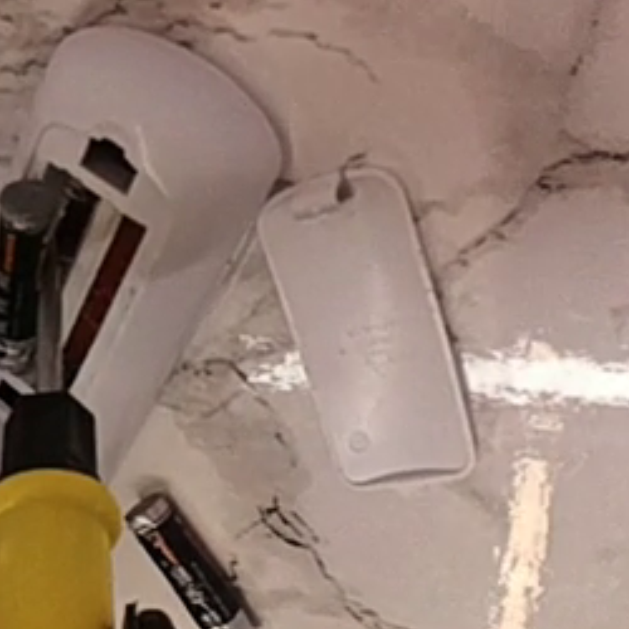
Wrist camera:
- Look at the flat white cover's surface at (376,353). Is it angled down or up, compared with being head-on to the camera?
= Down.
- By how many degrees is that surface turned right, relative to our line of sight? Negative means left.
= -9
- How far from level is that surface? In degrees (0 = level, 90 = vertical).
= 5°.
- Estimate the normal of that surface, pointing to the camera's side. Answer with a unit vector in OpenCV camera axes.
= [-0.21, 0.43, -0.88]
